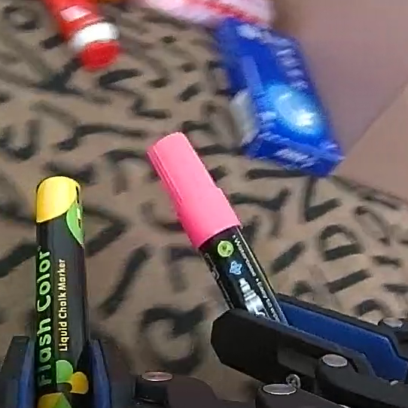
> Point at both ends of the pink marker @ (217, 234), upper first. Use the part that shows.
(162, 138) and (269, 331)
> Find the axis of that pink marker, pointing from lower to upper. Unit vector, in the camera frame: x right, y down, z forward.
(-0.48, -0.82, 0.31)
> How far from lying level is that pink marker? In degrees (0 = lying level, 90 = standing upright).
3°
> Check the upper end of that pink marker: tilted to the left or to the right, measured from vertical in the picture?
Left
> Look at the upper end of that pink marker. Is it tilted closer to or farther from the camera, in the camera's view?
Farther
